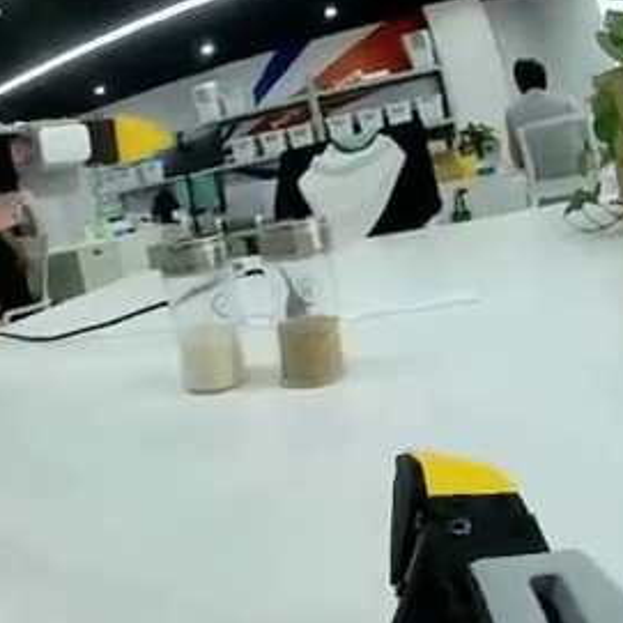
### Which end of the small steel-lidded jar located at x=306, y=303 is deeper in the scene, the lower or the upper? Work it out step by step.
Ends: upper x=293, y=220; lower x=315, y=386
Axis, lower to upper (right, down, forward): (-0.13, -0.96, -0.25)
Result: lower

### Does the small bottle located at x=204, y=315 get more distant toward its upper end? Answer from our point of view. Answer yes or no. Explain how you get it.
Ends: upper x=191, y=239; lower x=217, y=392
Axis, lower to upper (right, down, forward): (-0.13, -0.96, -0.25)
Result: no

